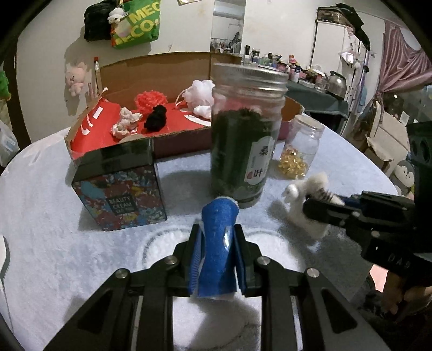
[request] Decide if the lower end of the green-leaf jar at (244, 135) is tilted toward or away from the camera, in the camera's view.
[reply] Away.
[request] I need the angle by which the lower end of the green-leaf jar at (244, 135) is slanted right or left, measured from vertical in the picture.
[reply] 7° left.
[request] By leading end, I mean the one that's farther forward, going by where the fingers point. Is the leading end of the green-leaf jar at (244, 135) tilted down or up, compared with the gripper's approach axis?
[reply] Down.
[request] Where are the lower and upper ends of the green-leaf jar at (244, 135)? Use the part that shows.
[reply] (233, 206) and (252, 64)
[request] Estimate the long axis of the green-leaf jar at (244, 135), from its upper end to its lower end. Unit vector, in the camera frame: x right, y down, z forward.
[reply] (-0.03, 0.78, 0.62)
